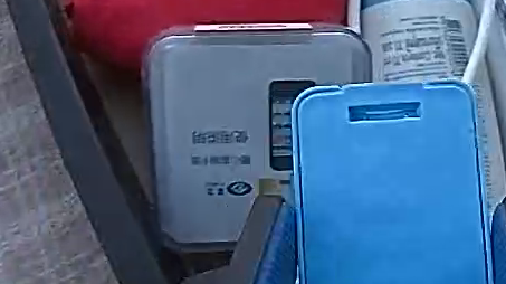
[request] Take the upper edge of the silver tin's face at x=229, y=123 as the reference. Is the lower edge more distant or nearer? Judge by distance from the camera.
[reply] more distant
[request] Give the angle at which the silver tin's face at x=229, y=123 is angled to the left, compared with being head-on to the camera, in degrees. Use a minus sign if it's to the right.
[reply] 0
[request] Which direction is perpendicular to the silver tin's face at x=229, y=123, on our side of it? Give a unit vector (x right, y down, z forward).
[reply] (0.04, 0.23, -0.97)
